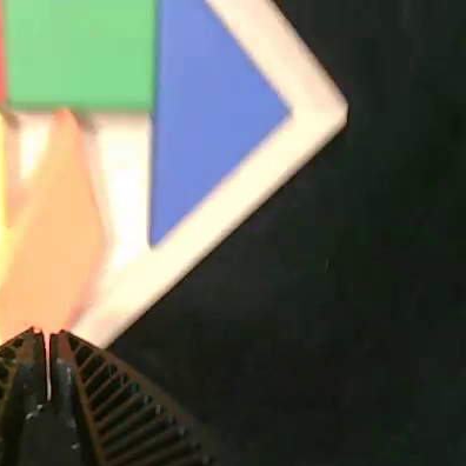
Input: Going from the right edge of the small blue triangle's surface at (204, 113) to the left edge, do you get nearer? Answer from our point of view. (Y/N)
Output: Y
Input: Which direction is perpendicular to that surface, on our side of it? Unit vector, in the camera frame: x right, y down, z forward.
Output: [0.35, 0.21, -0.91]
